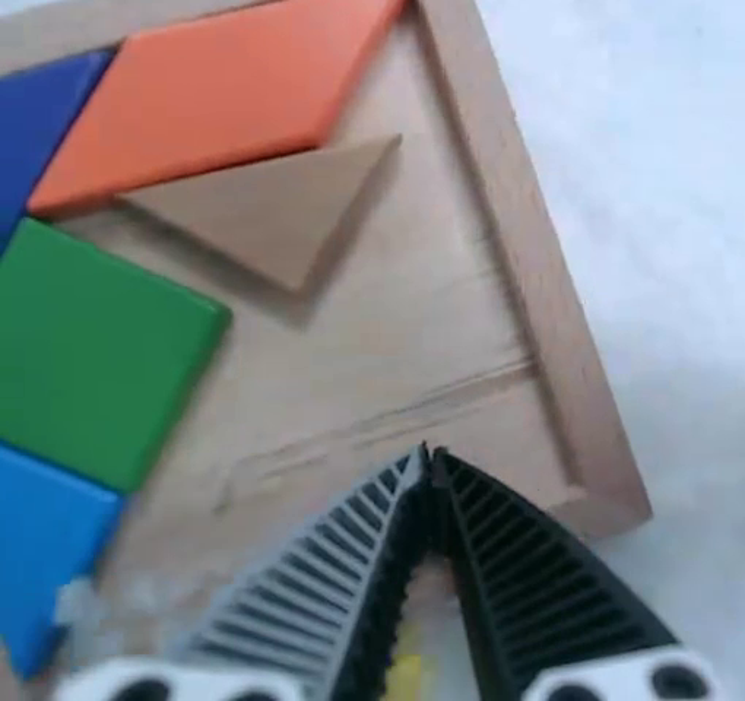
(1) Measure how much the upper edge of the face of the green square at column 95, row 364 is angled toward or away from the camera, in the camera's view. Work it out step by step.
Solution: Normal (right, down, forward): (-0.06, 0.01, -1.00)
Result: toward the camera by 2 deg
